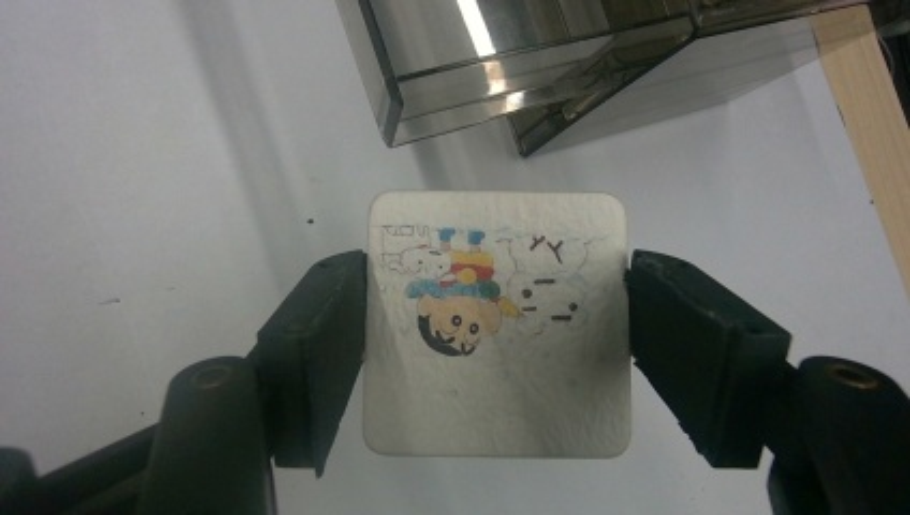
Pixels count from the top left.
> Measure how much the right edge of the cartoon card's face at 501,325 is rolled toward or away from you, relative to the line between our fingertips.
Toward me by 1°.
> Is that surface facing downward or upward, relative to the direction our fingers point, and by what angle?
Upward by 24°.
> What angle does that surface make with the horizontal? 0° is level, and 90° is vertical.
16°.
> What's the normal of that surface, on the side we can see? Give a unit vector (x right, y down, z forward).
[-0.01, -0.10, -1.00]
